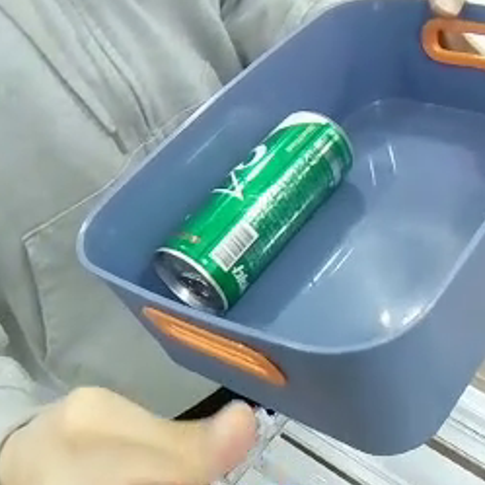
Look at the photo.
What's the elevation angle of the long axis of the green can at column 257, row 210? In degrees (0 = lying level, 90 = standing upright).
0 degrees
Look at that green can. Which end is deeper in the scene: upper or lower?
The upper end
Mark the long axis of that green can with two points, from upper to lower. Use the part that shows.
column 336, row 123 and column 181, row 300
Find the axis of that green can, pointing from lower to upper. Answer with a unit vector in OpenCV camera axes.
(0.58, -0.69, 0.43)
